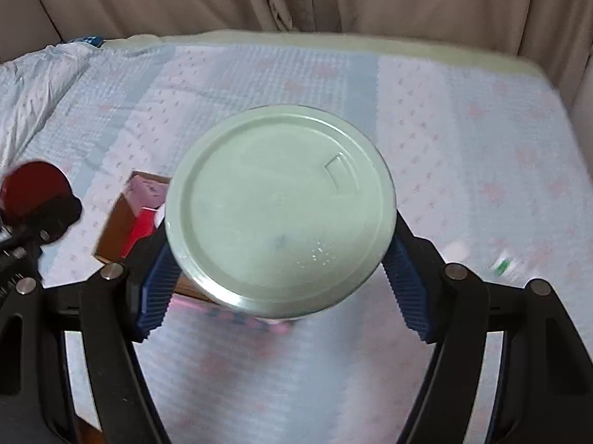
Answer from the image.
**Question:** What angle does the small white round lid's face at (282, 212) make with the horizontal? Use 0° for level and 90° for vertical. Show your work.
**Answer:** Normal (right, down, forward): [-0.01, -0.26, -0.97]
Up: [-0.10, -0.40, -0.91]
Result: 10°

